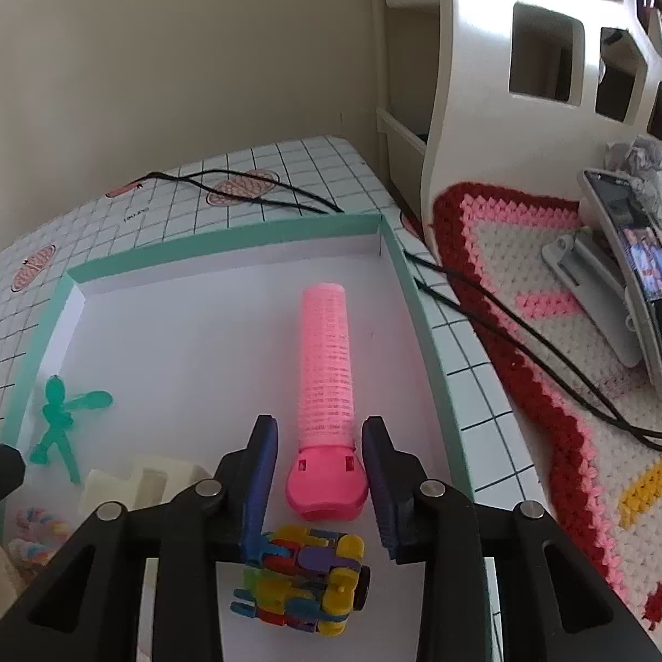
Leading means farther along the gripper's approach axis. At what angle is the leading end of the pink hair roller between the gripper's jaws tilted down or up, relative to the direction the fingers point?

up by 36°

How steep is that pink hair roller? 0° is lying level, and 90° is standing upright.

3°

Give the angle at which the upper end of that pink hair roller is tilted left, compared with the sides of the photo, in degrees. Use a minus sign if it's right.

1

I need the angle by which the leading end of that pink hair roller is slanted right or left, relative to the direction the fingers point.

0°

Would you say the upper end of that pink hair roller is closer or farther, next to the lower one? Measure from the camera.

farther

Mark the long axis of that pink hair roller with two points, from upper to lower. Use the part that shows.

(324, 283) and (327, 520)

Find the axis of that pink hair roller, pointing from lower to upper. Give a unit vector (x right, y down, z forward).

x=-0.02, y=-0.76, z=0.65

